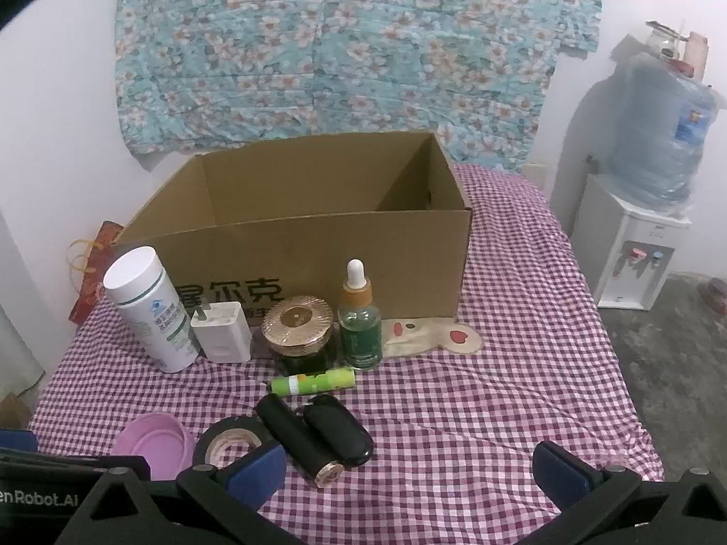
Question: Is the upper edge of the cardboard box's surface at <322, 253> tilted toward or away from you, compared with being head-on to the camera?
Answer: Toward me

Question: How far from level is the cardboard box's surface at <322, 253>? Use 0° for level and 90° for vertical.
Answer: 86°

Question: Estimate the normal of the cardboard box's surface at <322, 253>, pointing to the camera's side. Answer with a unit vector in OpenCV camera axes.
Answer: [-0.01, 0.63, -0.78]

